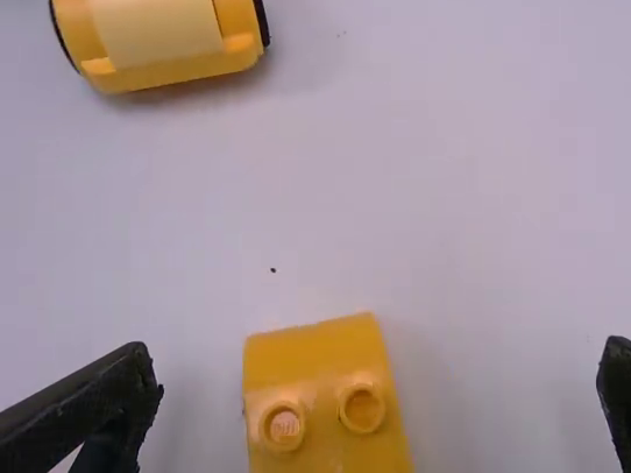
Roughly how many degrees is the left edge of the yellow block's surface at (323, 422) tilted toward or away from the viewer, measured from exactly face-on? away by 3°
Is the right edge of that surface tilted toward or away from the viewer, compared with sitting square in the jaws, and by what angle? away by 3°
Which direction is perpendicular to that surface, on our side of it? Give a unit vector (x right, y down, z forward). (-0.07, -0.36, -0.93)
